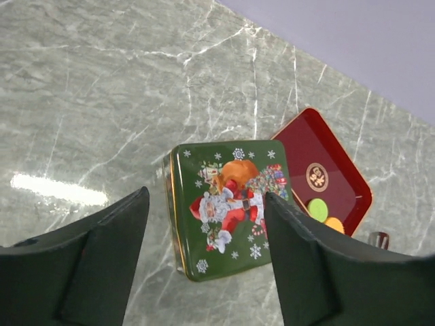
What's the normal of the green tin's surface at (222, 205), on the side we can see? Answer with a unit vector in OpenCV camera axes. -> [0.40, -0.19, -0.90]
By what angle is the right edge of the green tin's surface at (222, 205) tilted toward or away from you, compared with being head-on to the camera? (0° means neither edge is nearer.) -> 24 degrees away.
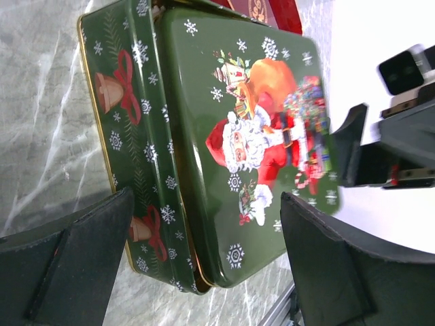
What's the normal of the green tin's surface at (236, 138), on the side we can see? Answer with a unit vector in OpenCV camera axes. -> [0.69, -0.06, -0.72]
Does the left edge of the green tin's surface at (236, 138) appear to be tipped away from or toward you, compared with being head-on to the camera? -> Toward.
